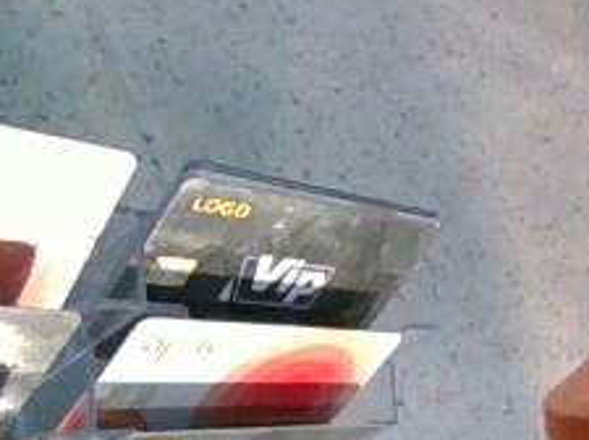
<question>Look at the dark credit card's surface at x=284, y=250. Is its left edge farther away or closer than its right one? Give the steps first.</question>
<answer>Normal (right, down, forward): (0.44, 0.63, -0.64)
Result: Closer.</answer>
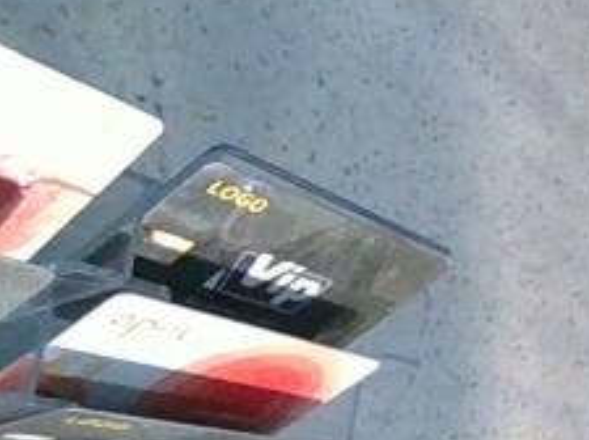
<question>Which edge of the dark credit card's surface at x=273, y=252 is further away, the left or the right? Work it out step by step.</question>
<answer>Normal (right, down, forward): (0.29, 0.75, -0.59)
Result: The right edge.</answer>
